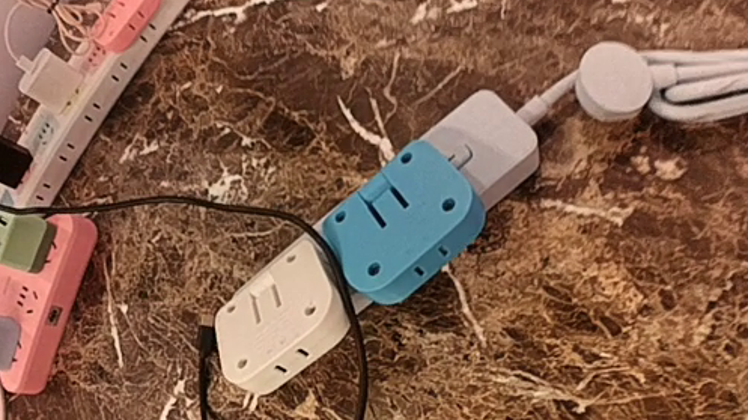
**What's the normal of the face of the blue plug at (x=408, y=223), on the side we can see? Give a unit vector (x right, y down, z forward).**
x=-0.50, y=-0.47, z=-0.73

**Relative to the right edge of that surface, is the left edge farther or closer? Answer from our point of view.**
farther

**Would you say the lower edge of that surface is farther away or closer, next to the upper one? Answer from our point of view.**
closer

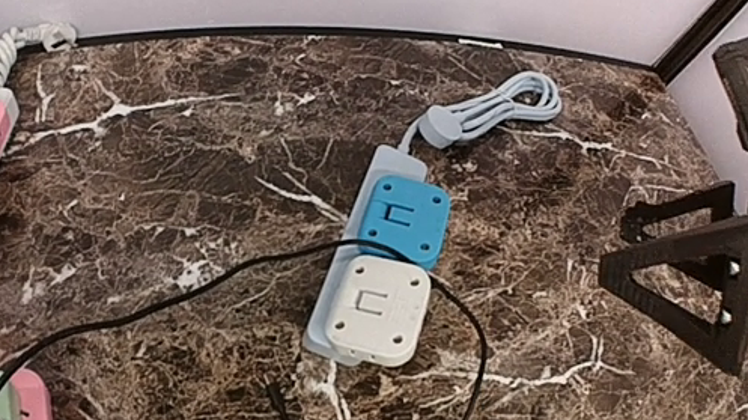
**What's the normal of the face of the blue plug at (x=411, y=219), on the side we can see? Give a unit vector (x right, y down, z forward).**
x=0.05, y=-0.57, z=-0.82

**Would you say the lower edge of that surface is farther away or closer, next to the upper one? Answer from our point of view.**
closer

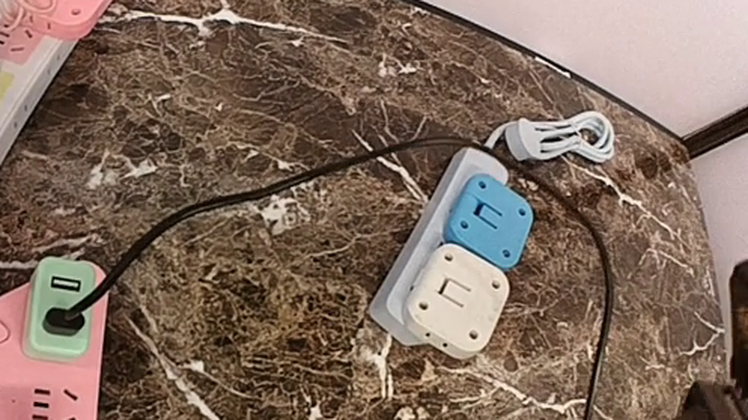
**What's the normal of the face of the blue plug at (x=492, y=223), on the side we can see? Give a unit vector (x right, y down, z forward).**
x=0.29, y=-0.48, z=-0.83

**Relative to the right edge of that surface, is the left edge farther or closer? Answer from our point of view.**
closer

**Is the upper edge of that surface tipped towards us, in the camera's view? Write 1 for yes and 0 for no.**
0

